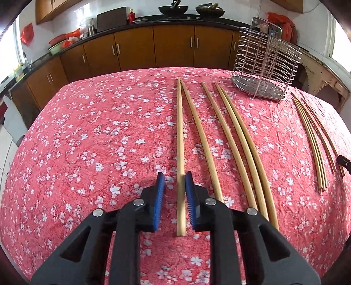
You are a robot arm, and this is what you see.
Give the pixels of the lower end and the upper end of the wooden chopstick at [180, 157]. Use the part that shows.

[180, 235] and [179, 77]

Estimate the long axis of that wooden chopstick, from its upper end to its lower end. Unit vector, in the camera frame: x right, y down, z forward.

[-0.01, 0.79, -0.62]

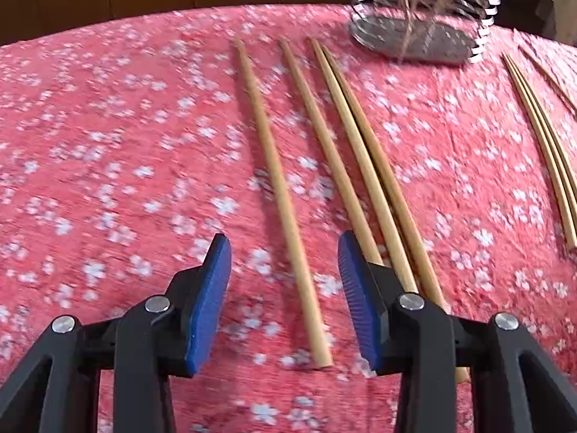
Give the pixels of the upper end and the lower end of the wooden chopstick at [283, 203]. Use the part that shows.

[240, 38] and [328, 366]

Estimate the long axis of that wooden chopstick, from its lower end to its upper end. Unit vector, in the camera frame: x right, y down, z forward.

[-0.22, -0.82, 0.52]

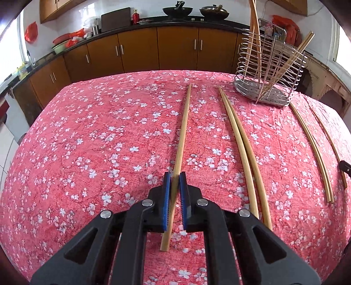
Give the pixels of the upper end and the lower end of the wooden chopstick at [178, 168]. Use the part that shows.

[189, 83] and [164, 251]

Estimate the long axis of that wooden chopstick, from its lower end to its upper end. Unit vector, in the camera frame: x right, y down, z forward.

[0.14, -0.77, 0.62]

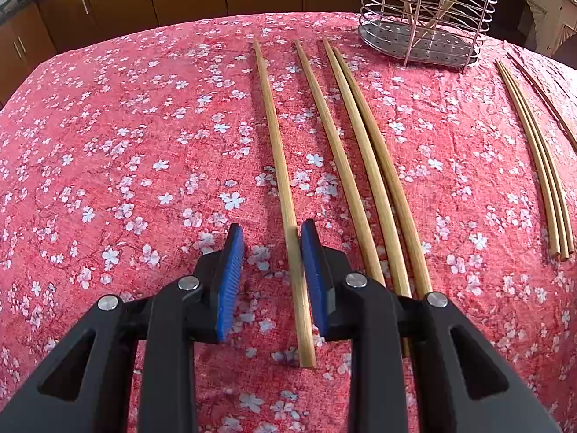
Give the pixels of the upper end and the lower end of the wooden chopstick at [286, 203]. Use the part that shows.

[257, 38] and [312, 366]

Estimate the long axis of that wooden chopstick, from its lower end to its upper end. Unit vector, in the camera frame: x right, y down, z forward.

[-0.15, -0.88, 0.46]

